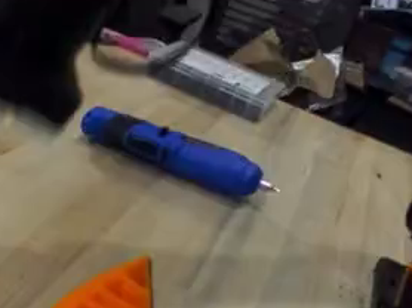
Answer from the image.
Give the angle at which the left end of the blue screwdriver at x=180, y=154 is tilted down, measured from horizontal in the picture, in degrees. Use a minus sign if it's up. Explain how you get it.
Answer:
Ends: left x=83, y=115; right x=276, y=194
Result: -22
